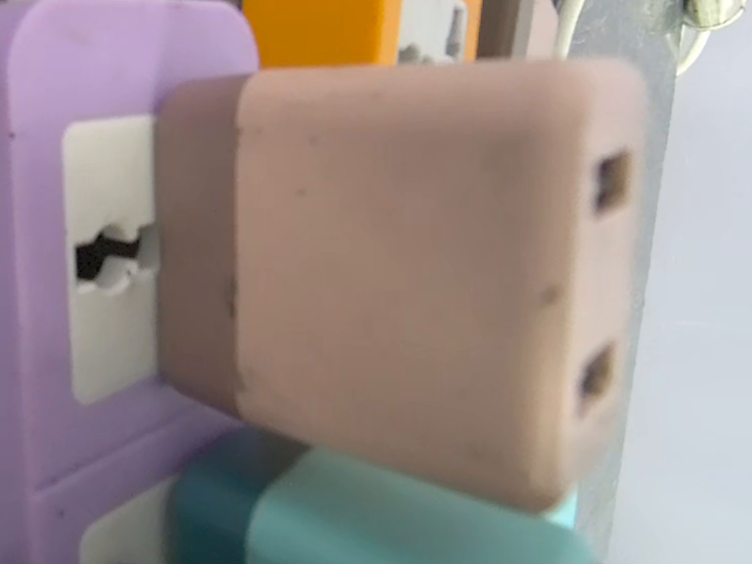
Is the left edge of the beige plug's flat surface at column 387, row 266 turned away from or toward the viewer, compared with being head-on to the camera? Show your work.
Normal (right, down, forward): (-0.34, 0.17, -0.92)
Result: Away from the viewer.
